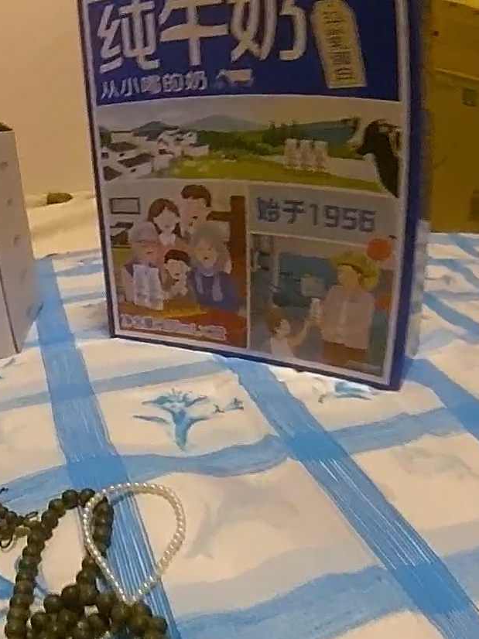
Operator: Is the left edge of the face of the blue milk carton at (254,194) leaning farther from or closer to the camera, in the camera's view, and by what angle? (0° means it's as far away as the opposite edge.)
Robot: Farther from the camera by 22°
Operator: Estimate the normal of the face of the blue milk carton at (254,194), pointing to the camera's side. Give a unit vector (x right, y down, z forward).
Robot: (-0.40, 0.30, -0.86)
